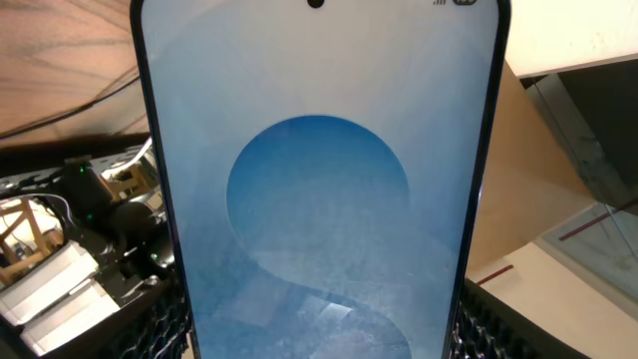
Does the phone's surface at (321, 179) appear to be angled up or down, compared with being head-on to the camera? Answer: Down
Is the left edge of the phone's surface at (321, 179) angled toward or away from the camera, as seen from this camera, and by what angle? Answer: Away by 2°
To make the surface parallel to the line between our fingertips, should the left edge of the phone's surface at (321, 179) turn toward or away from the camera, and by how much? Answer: Turn it toward the camera by 2°
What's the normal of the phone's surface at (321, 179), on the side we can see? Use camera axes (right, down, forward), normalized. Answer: x=-0.04, y=0.32, z=-0.95
